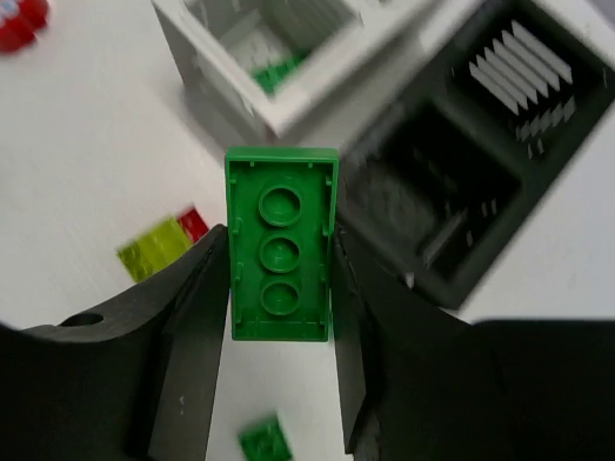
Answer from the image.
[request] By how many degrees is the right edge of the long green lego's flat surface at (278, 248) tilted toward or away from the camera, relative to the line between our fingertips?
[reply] 3° away
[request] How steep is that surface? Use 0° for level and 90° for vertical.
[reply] 25°
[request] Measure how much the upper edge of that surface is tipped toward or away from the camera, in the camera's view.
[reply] 23° toward
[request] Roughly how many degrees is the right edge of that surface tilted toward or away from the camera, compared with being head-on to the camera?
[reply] 0°
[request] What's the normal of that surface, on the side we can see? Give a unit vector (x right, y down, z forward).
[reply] [0.07, 0.35, -0.93]
